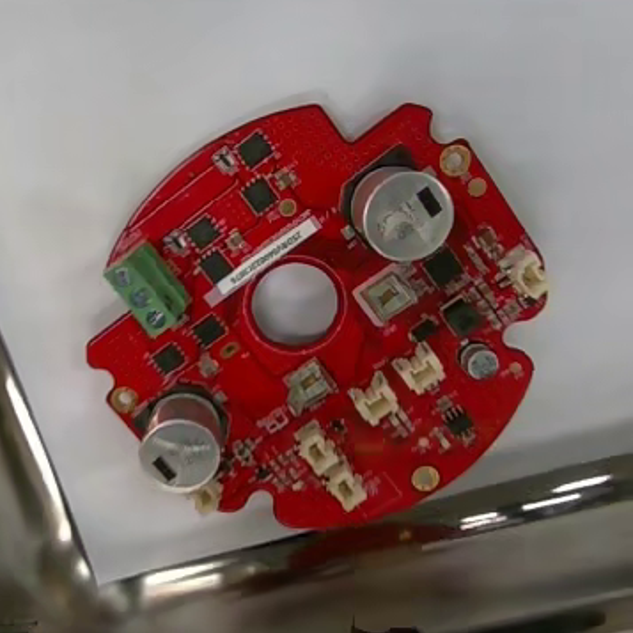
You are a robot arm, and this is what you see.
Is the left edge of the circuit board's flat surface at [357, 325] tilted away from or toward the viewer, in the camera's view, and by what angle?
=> Toward the viewer by 10°.
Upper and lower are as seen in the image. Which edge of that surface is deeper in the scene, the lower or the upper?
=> The lower edge.
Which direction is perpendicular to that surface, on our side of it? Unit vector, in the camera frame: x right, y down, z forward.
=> (0.11, 0.27, -0.96)
